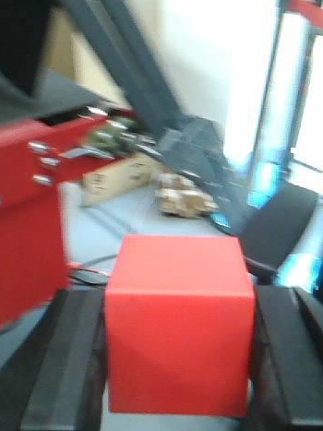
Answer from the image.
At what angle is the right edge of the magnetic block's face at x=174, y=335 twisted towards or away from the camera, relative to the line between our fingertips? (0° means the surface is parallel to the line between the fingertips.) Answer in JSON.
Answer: {"direction": "towards", "degrees": 1}
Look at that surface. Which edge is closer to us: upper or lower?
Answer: upper
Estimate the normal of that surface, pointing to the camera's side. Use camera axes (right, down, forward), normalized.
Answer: (-0.03, 0.35, -0.94)
